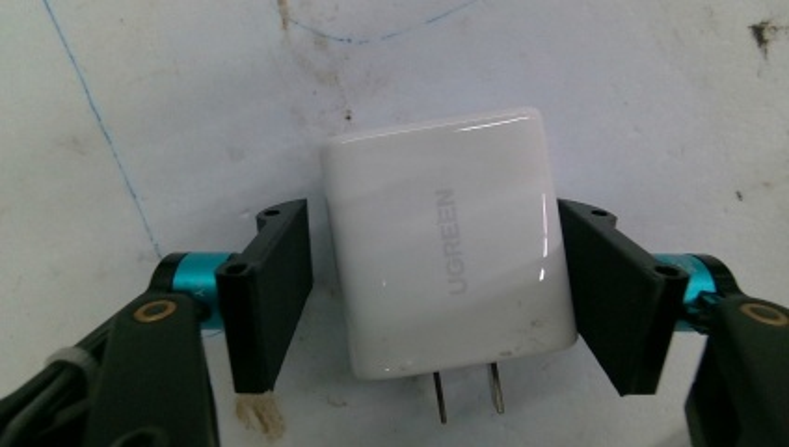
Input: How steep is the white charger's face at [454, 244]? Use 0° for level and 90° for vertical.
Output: 1 deg
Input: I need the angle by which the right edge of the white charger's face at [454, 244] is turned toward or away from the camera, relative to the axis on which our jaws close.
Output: 0 deg
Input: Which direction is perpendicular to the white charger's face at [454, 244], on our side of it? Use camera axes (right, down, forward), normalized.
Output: (-0.01, -0.03, -1.00)
